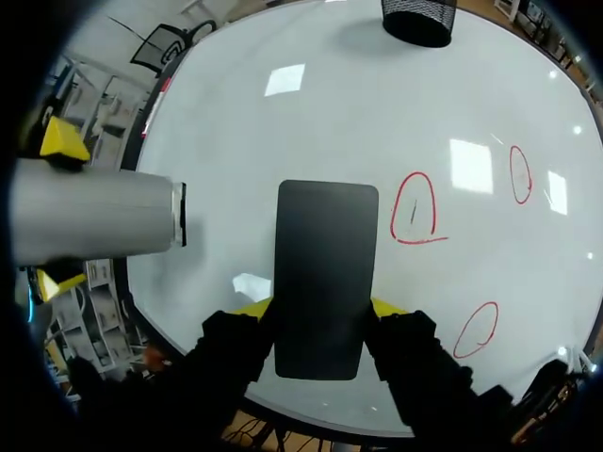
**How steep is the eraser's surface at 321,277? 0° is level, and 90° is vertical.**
14°

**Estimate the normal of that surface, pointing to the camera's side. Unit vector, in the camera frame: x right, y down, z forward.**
x=-0.11, y=0.02, z=-0.99

